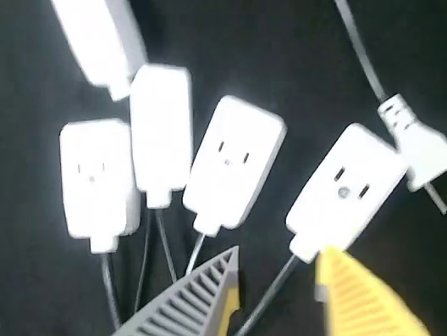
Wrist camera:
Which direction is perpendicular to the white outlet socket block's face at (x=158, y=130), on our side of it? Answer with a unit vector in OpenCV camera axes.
(-0.20, -0.01, -0.98)

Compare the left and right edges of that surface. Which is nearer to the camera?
right

